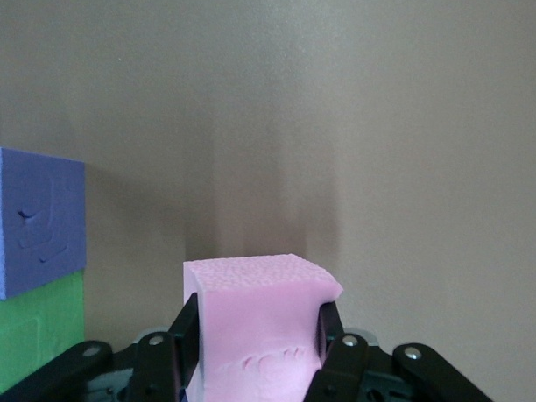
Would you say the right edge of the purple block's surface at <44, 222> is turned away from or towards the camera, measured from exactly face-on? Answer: away
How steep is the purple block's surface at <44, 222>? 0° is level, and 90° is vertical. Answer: 89 deg
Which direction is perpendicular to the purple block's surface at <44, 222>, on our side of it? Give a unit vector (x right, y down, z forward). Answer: [1.00, -0.02, -0.01]
